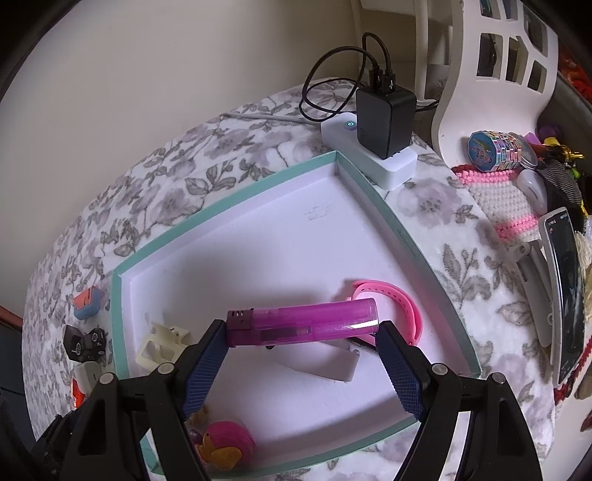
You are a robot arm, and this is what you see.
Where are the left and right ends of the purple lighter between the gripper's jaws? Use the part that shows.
(225, 330) and (378, 314)
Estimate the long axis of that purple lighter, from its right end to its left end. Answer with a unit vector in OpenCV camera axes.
[-0.99, 0.10, -0.02]
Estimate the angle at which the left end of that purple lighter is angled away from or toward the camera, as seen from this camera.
0 deg
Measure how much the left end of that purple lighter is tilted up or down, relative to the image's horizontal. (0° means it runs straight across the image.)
6 deg down
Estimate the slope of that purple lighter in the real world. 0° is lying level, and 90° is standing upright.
9 deg
